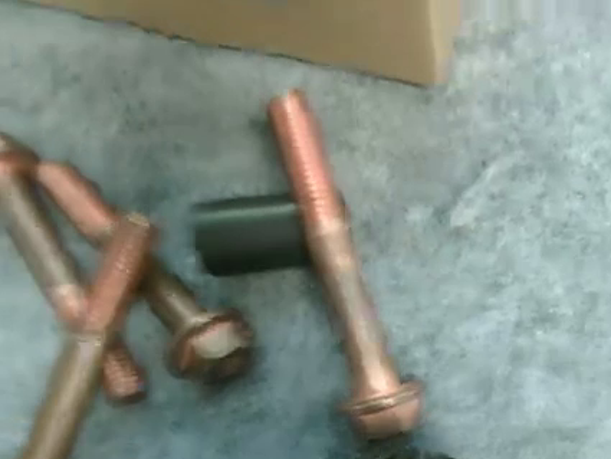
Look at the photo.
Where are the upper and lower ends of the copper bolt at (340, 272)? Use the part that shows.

(285, 92) and (391, 436)

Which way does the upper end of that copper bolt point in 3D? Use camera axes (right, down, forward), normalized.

(-0.26, -0.93, 0.26)

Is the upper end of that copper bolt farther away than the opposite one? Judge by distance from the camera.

yes

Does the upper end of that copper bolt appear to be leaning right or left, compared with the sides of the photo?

left

